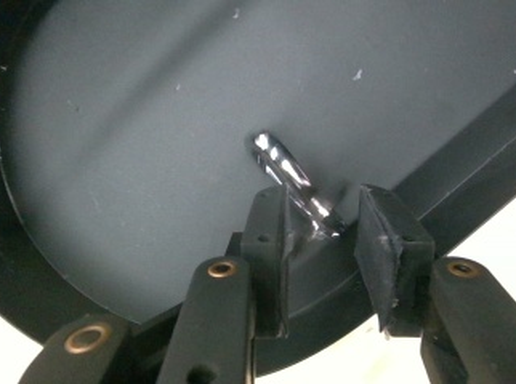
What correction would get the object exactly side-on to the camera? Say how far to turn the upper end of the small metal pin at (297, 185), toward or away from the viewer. turn it 5 degrees away from the viewer
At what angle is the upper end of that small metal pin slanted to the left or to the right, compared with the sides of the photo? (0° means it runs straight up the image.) 39 degrees left
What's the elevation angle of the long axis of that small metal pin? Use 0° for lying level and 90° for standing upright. 1 degree
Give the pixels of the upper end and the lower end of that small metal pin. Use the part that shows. (256, 134) and (337, 235)
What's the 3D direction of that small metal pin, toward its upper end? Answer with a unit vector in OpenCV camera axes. x=-0.63, y=-0.77, z=-0.03
